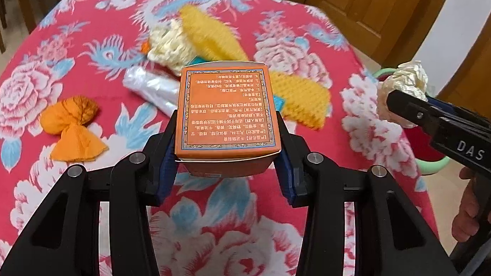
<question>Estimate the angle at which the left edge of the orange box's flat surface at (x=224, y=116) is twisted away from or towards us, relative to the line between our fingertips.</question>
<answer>towards by 1 deg</answer>
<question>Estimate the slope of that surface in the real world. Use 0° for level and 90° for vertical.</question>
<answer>10 deg</answer>
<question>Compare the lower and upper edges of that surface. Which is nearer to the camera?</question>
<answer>lower</answer>
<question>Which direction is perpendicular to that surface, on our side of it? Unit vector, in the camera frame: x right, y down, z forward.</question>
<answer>(0.10, -0.37, -0.92)</answer>
